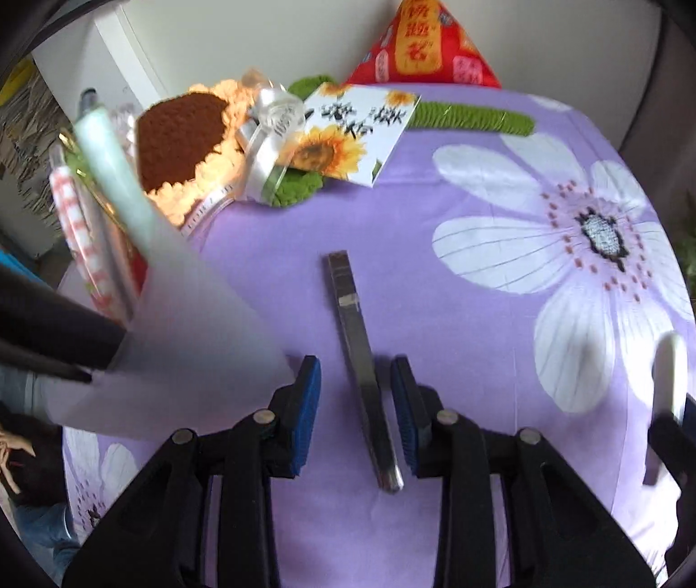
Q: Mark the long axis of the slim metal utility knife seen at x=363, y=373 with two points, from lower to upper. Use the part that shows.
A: x=391, y=493 and x=335, y=251
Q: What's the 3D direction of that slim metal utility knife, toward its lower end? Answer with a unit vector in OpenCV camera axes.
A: x=0.20, y=0.89, z=-0.41
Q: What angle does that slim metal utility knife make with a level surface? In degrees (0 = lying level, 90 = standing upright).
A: 1°
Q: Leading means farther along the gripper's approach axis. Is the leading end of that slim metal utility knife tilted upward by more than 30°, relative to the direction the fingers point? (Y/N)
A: Y
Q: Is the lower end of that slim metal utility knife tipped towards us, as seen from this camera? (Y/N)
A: Y
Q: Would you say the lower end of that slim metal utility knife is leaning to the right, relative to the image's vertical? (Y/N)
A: Y
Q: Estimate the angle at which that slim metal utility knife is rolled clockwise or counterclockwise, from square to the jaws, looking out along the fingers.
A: 16° CCW
